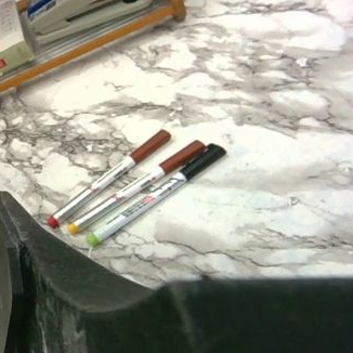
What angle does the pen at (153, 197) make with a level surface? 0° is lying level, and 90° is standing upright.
3 degrees
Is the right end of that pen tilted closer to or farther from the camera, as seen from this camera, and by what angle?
8 degrees farther
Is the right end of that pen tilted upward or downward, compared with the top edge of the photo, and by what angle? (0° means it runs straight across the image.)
36 degrees up
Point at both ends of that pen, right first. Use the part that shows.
(223, 148) and (89, 243)
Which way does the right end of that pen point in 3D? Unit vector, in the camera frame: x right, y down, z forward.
[0.77, -0.61, 0.19]
